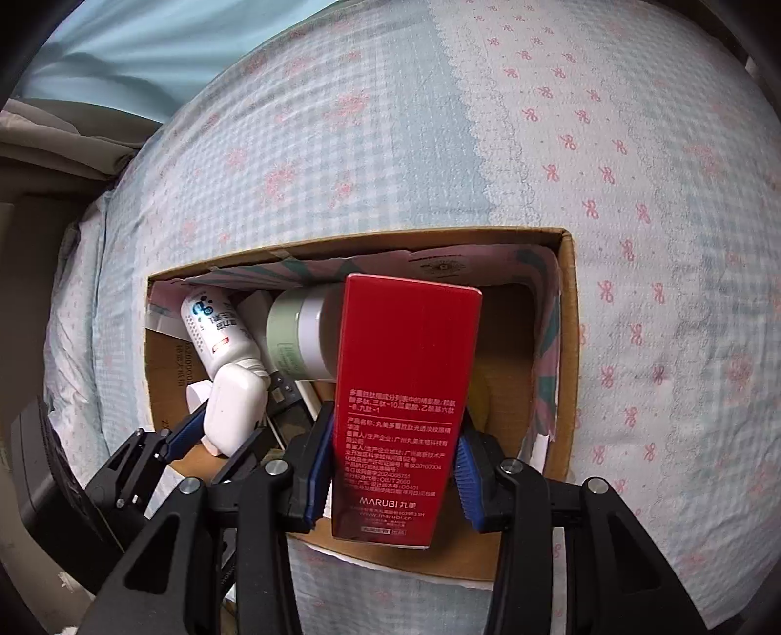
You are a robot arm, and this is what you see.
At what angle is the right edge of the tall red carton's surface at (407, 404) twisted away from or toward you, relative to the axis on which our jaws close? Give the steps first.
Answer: Normal (right, down, forward): x=-0.03, y=0.03, z=-1.00
Line between the fingertips: x=1.00, y=0.00, z=0.00
Result: 2° toward me.
